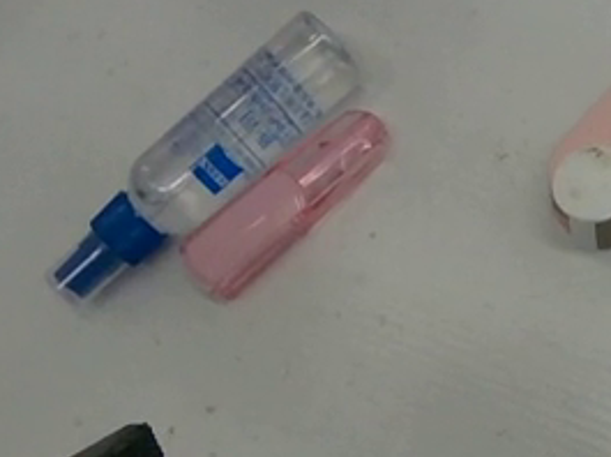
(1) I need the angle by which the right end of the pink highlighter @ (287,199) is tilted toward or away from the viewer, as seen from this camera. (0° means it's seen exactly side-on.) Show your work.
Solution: Ends: right (379,119); left (194,280)
Axis, left to right (right, down, forward): [0.75, -0.66, 0.07]
Result: 4° away from the viewer
